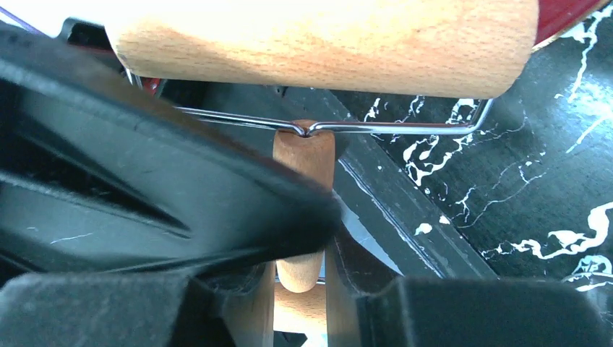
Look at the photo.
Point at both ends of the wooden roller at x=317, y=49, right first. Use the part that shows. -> x=530, y=55 and x=109, y=44
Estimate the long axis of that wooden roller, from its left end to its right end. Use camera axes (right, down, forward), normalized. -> (1.00, 0.03, -0.01)
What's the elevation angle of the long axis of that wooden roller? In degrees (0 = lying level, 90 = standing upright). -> 47 degrees.
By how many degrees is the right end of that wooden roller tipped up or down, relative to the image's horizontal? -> 2 degrees down.
